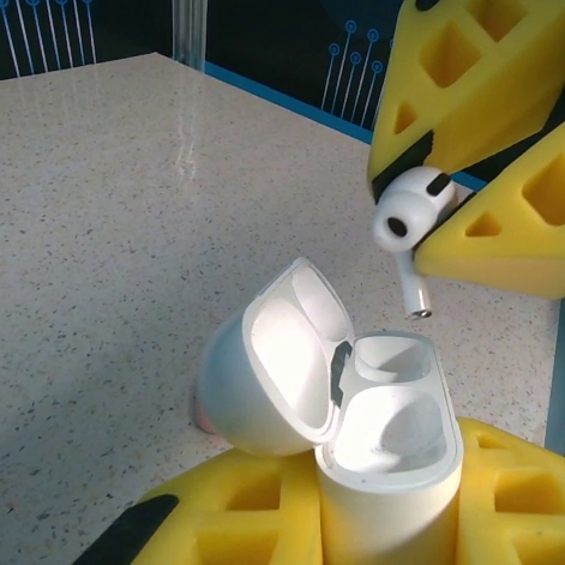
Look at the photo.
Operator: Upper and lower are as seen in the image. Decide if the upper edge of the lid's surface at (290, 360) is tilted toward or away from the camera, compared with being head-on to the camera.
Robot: away from the camera
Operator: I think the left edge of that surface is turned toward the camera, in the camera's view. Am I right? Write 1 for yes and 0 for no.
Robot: 1
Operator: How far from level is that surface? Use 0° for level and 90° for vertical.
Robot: 47°
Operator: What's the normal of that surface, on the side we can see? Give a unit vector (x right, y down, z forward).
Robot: (0.81, -0.50, -0.31)
